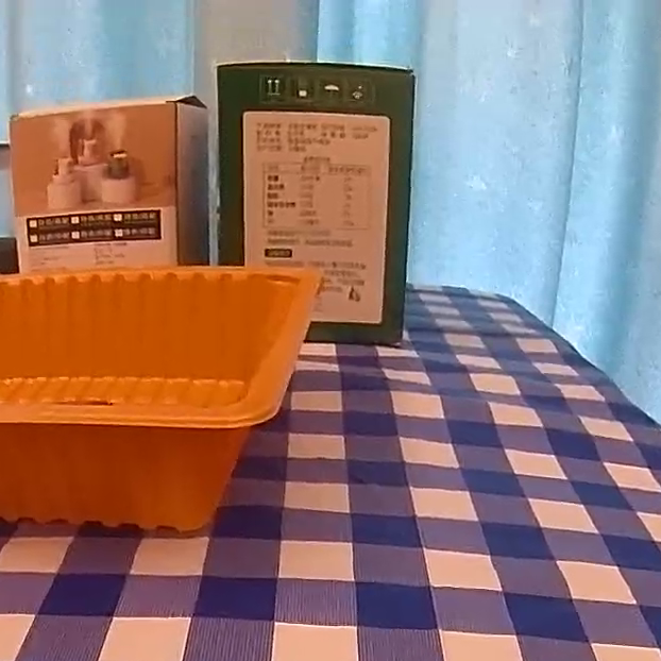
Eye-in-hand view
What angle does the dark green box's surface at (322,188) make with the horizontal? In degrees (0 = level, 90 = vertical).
88 degrees
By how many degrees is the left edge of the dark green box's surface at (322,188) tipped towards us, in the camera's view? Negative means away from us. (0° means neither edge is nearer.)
4
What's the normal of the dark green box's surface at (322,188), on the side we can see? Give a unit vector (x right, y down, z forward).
(0.08, 0.23, -0.97)
